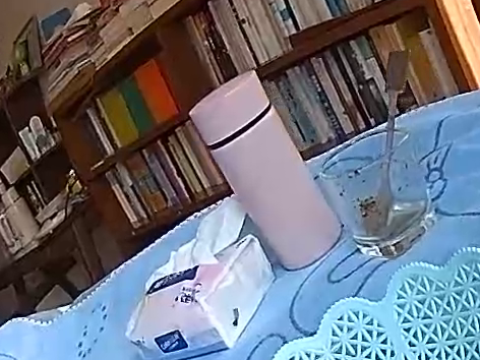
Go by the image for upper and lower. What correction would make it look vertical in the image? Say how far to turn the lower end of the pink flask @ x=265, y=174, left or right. turn it 28° left
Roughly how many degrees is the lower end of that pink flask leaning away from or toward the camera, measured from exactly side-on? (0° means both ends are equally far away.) 17° away
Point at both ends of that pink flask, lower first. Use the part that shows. x=314, y=261 and x=222, y=84
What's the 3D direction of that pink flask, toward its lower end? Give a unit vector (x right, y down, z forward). [0.50, 0.82, 0.27]
